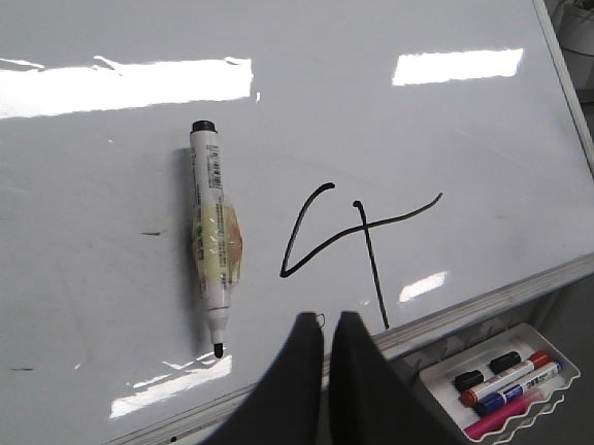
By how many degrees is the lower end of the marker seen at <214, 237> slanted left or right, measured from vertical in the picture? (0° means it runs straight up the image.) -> 4 degrees right
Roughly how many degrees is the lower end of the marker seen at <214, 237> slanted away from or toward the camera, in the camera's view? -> 10 degrees toward
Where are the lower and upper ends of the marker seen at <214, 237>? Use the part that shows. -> <222, 357> and <205, 120>
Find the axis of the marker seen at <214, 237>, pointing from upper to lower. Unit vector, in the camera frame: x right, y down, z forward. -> (0.11, 0.98, -0.18)
